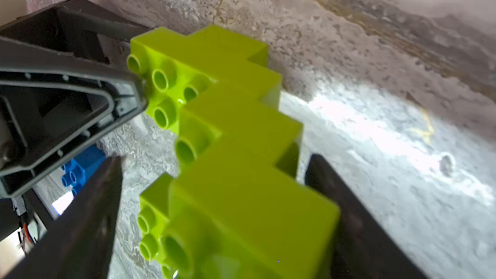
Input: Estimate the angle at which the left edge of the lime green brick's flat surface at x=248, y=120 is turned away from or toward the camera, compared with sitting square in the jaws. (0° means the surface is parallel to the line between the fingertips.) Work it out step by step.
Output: Normal (right, down, forward): x=0.06, y=-0.66, z=-0.75
Line between the fingertips: x=0.99, y=-0.01, z=0.11
Result: 1 degree away.
